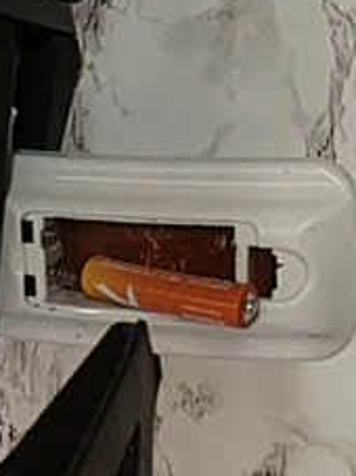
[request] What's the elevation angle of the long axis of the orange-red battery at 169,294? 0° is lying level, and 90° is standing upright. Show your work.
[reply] Ends: right 257,310; left 82,274
Axis, left to right (right, down, forward): x=0.90, y=0.15, z=-0.40
Up: x=-0.40, y=-0.10, z=-0.91
Result: 1 degree
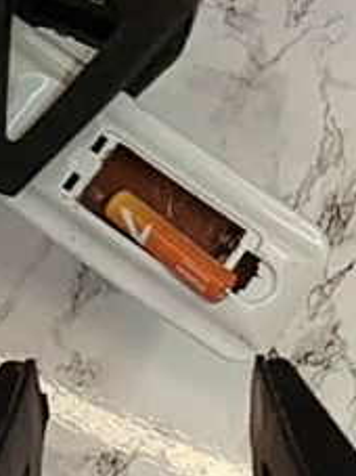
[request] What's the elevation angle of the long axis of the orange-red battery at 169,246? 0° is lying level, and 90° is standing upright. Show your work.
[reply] Ends: left 111,197; right 227,293
Axis, right to left (right, down, forward): x=-0.77, y=-0.64, z=0.10
Up: x=0.05, y=-0.32, z=-0.95
Result: 4 degrees
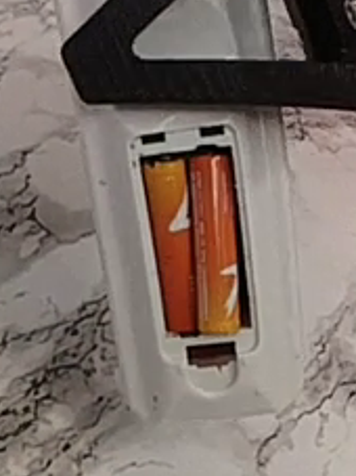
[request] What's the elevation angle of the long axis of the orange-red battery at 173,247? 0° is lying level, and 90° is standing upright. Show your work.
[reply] Ends: upper 163,160; lower 182,335
Axis, lower to upper (right, down, forward): x=-0.10, y=-0.97, z=-0.21
Up: x=0.33, y=-0.69, z=-0.65
Result: 50 degrees
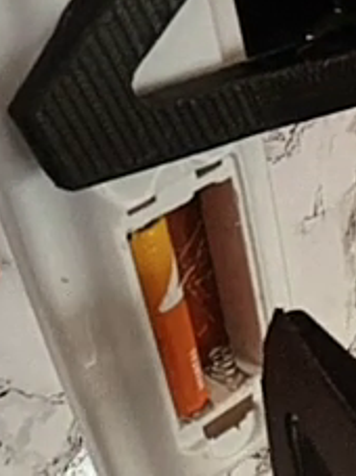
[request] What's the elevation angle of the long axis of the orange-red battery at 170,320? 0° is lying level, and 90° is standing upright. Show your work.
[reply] Ends: upper 144,223; lower 196,417
Axis, lower to upper (right, down, forward): x=-0.22, y=-0.84, z=-0.50
Up: x=0.53, y=-0.29, z=-0.80
Result: 32 degrees
